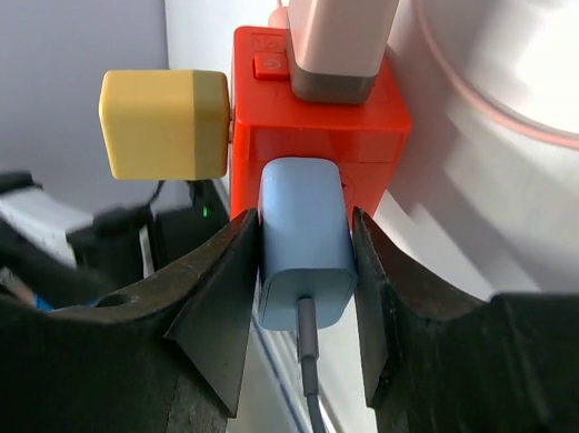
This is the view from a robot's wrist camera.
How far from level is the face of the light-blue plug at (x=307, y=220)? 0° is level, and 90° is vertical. 83°
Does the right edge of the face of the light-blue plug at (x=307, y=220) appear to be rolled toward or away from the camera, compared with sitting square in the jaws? away from the camera
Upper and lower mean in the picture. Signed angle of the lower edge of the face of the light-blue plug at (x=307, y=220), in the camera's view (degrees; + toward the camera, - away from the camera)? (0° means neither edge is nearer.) 27
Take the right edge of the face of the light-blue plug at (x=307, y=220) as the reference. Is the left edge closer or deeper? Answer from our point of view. closer
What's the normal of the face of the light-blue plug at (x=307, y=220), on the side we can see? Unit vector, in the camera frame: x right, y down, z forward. x=0.09, y=-0.46, z=-0.88
